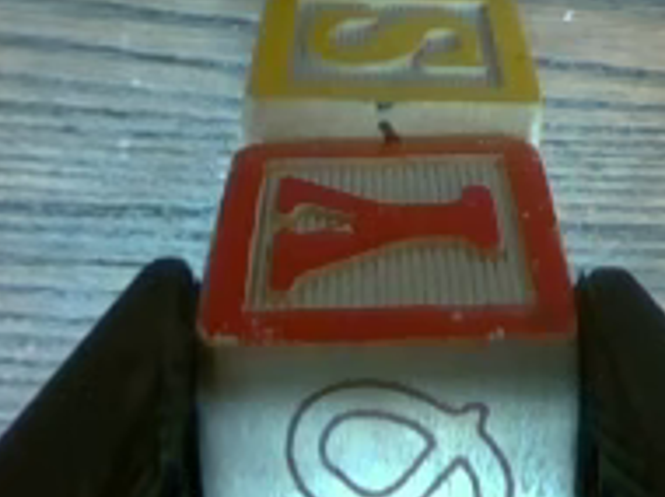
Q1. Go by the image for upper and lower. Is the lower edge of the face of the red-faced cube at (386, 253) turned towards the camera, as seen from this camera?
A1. Yep.

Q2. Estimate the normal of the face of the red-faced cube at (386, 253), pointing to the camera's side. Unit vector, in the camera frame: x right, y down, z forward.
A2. x=-0.02, y=-0.81, z=-0.59

